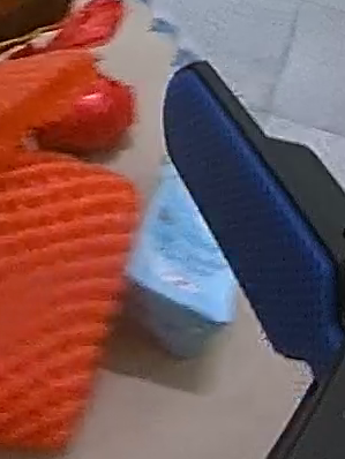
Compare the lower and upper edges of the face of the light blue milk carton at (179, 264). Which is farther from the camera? Upper
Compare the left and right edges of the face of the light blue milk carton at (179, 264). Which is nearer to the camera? Left
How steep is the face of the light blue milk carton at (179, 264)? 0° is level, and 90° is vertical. 17 degrees
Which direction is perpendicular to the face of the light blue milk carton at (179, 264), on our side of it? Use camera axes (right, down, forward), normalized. (0.51, -0.57, -0.65)
